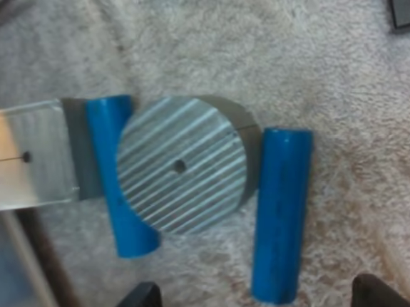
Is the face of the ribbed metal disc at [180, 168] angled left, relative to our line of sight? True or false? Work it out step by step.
Normal (right, down, forward): [-0.35, 0.12, -0.93]
Result: True
